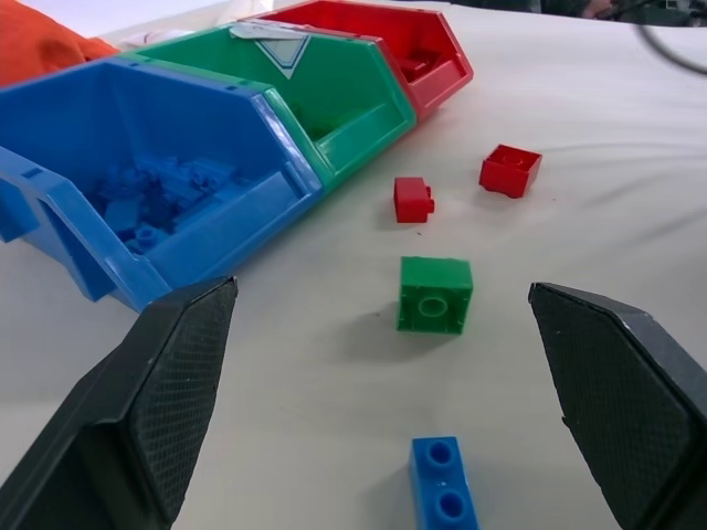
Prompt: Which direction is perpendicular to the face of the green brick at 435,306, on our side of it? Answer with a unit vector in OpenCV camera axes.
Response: [-0.14, 0.61, -0.78]

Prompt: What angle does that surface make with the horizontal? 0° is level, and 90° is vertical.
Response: 86°

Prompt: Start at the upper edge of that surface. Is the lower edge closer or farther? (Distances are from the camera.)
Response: farther

